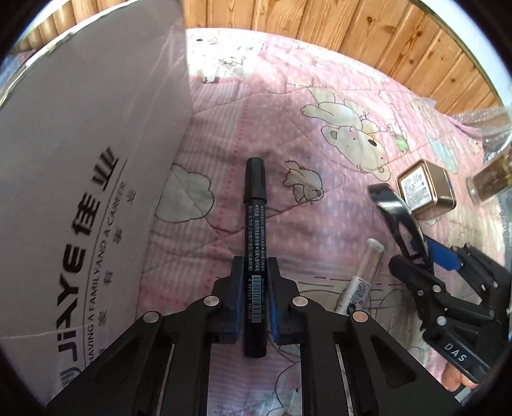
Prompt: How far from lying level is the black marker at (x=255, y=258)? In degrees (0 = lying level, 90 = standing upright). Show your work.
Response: Ends: upper (x=255, y=157); lower (x=254, y=357)
Axis, lower to upper (right, down, forward): x=0.00, y=-0.93, z=0.37
Up: x=0.12, y=-0.35, z=-0.93
Result: 1 deg

